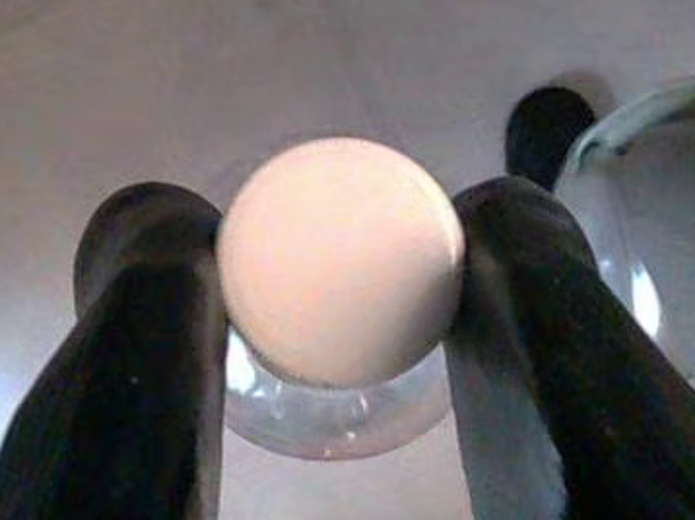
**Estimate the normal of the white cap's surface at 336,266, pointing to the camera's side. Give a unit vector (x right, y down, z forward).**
x=0.04, y=-0.11, z=-0.99

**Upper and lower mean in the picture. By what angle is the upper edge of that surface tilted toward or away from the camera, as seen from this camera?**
Away by 6 degrees.

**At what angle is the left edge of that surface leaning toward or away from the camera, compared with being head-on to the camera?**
Toward by 1 degree.

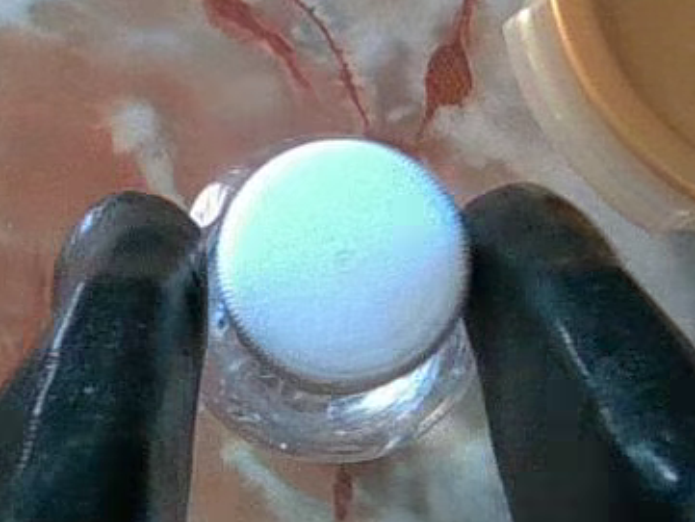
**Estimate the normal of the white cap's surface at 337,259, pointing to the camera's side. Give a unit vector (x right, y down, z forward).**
x=0.16, y=-0.24, z=-0.96

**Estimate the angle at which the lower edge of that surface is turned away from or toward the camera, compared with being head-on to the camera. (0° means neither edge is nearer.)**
Toward by 14 degrees.

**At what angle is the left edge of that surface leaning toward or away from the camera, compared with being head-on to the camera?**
Toward by 9 degrees.

